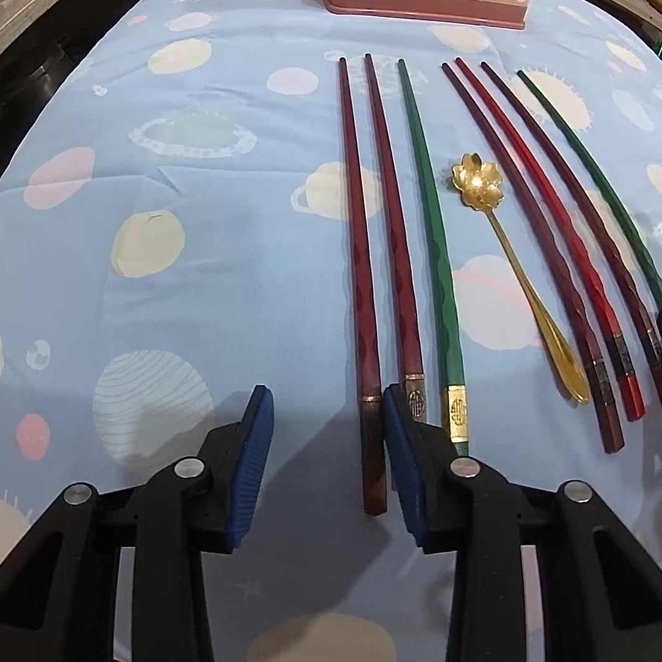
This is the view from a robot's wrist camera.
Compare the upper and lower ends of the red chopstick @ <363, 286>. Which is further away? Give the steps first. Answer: Ends: upper <341, 58>; lower <375, 515>
Axis, lower to upper (right, down, forward): [-0.03, -0.95, 0.32]
Result: upper
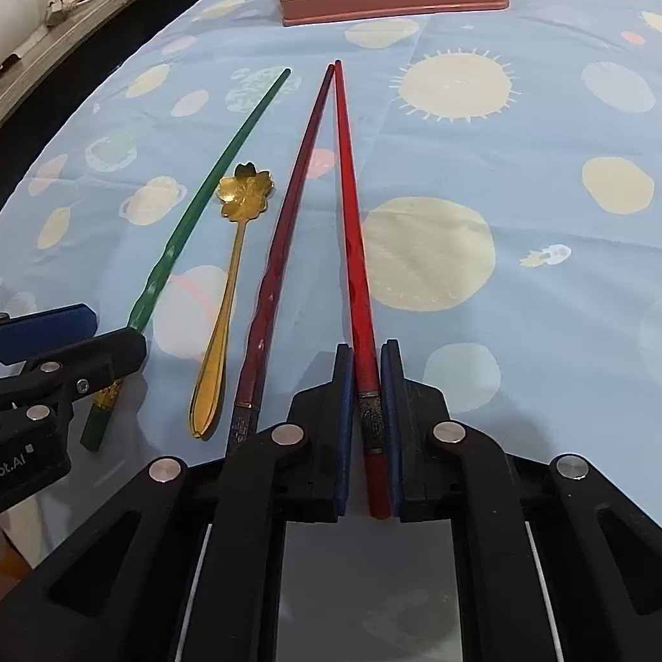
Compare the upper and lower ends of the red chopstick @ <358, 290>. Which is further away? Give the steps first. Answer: Ends: upper <336, 60>; lower <382, 518>
Axis, lower to upper (right, down, forward): [-0.05, -0.91, 0.42]
Result: upper
